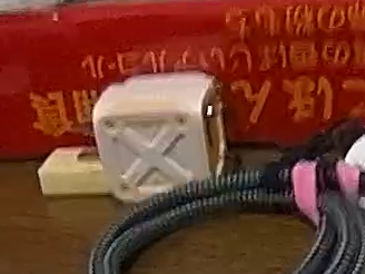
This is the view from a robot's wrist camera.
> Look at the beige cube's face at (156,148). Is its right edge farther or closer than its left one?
Closer
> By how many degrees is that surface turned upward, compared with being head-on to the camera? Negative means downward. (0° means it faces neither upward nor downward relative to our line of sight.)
-27
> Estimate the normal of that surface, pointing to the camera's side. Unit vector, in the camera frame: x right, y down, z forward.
[-0.22, 0.43, -0.88]
